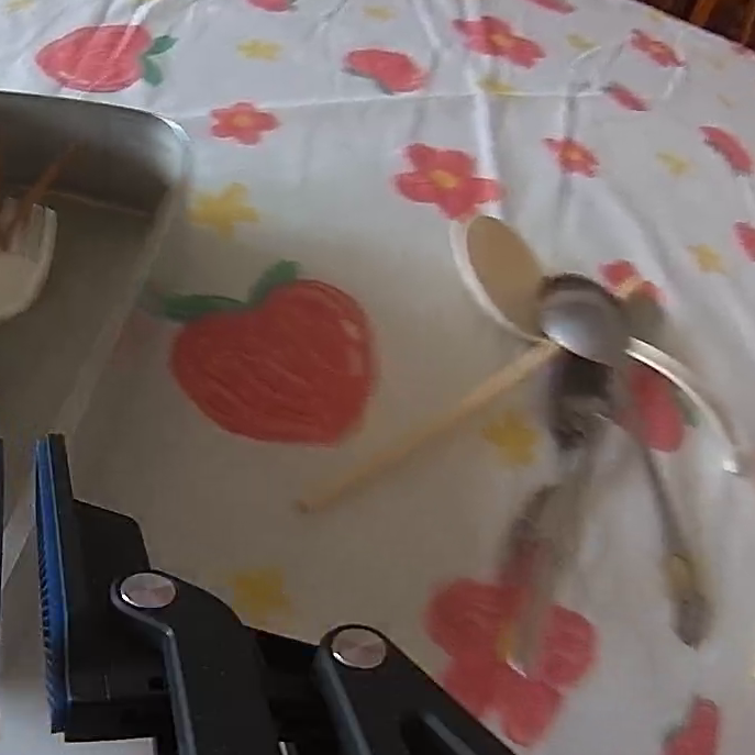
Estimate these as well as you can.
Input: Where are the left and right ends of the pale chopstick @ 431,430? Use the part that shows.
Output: 299,509 and 555,341
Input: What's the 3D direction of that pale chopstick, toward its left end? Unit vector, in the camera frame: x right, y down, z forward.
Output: x=-0.77, y=0.41, z=-0.50
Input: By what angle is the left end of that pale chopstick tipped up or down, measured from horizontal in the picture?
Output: down by 33°
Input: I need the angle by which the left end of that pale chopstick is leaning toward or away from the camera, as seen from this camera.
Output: toward the camera by 33°
